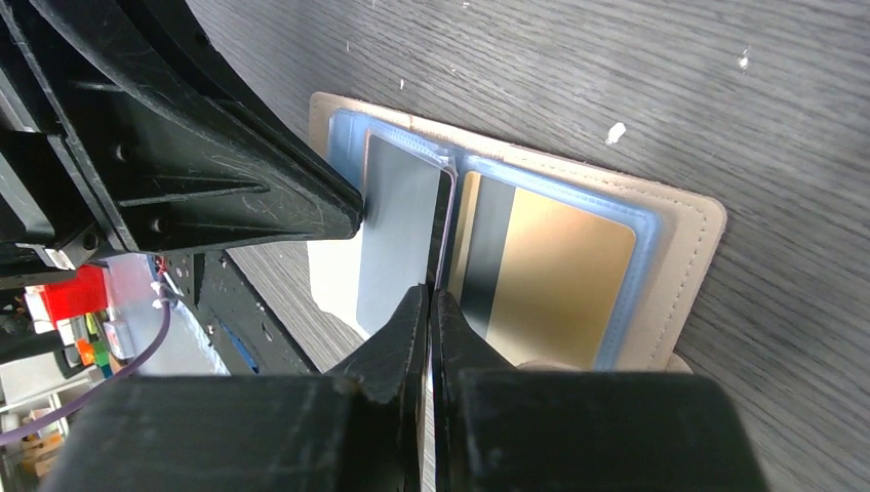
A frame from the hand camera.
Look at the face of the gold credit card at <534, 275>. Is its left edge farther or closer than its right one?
farther
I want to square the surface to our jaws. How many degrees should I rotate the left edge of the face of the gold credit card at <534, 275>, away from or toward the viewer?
turn it toward the viewer by 41 degrees
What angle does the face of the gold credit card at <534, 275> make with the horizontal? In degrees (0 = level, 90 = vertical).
2 degrees
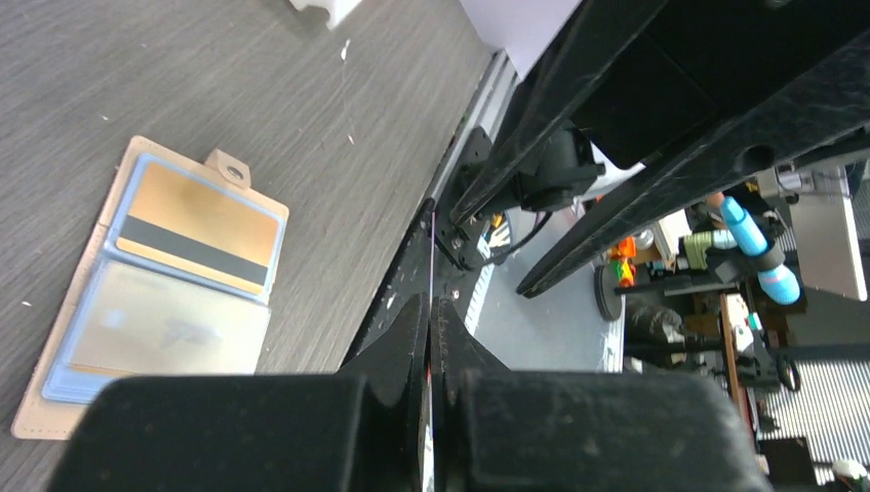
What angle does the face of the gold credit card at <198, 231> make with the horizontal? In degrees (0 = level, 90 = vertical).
1 degree
